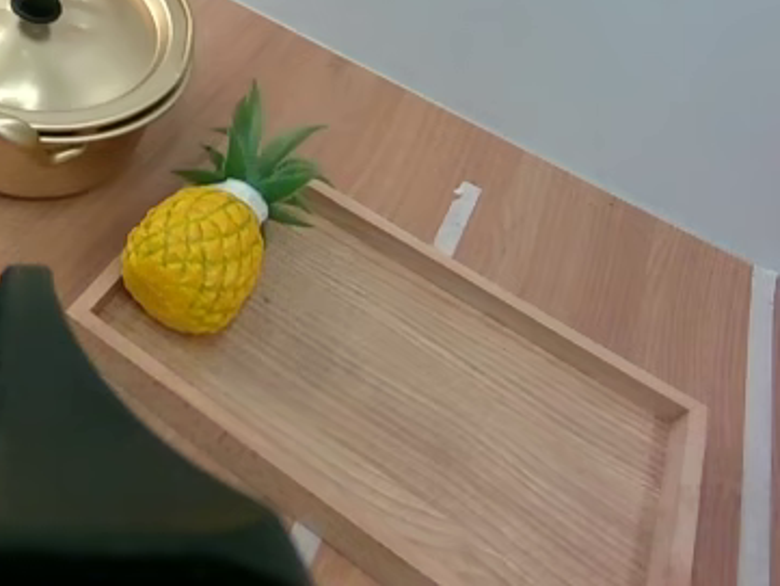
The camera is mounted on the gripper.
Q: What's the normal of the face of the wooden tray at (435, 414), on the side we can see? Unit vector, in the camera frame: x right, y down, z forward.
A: [0.38, -0.56, -0.73]
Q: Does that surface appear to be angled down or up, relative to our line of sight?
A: up
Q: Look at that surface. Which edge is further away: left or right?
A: right
